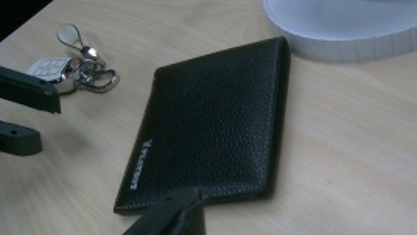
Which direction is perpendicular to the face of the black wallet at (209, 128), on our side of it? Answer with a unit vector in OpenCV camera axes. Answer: (-0.50, -0.60, -0.63)
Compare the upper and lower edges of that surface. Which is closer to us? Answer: Lower
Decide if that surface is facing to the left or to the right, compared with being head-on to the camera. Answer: Left
